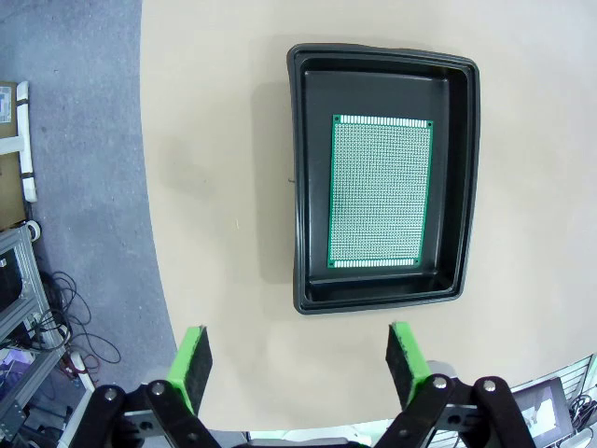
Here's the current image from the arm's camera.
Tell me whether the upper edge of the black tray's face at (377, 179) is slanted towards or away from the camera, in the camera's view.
towards the camera

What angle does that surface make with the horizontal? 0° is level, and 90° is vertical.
0°

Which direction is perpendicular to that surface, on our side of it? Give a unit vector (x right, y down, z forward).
(0.06, 0.30, -0.95)

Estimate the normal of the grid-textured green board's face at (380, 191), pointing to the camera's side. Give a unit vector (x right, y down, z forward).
(0.06, 0.30, -0.95)

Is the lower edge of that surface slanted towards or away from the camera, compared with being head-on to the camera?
away from the camera

